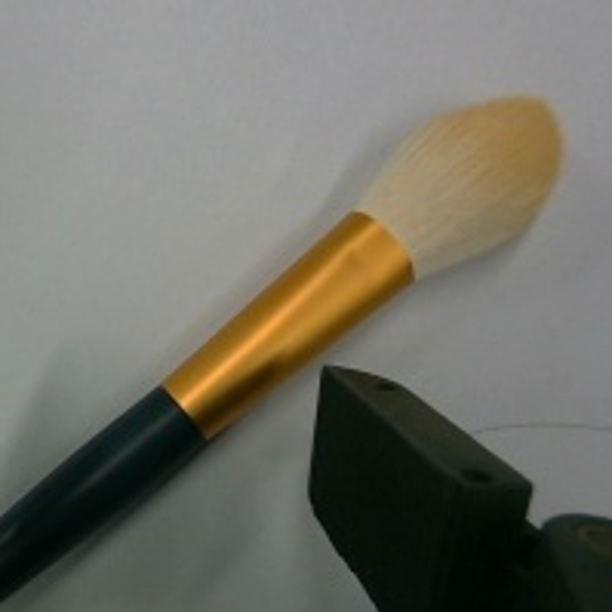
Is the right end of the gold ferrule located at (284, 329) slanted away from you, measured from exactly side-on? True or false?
True.
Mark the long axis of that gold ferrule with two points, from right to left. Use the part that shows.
(392, 235) and (186, 414)
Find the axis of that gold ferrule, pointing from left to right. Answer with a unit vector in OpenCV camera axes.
x=0.72, y=-0.65, z=0.25
